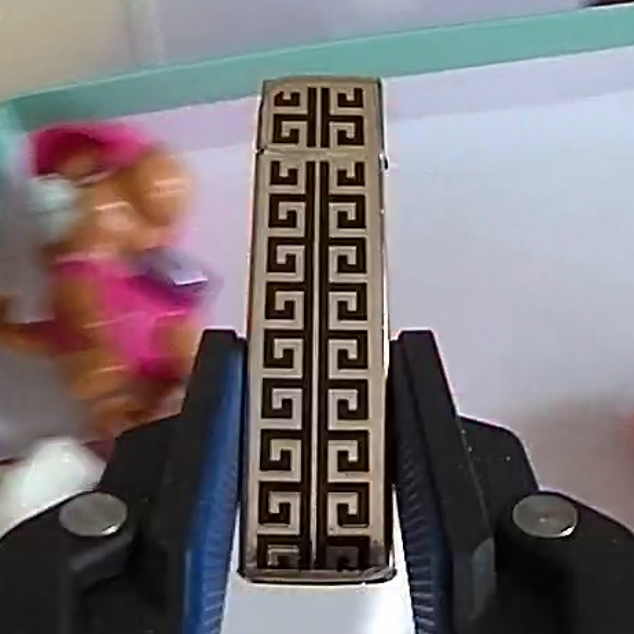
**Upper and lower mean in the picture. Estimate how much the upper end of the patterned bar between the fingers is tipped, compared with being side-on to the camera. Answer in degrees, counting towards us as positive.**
-21

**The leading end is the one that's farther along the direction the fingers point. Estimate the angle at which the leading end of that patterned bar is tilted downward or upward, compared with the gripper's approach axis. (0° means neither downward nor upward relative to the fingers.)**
43° up

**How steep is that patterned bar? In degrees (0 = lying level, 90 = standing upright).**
7°

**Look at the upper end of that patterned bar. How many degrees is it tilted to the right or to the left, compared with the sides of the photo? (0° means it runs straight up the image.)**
1° left

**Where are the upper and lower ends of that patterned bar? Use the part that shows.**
[311, 78] and [319, 583]

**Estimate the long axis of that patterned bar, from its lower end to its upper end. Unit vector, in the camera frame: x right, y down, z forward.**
x=-0.02, y=-0.94, z=0.34

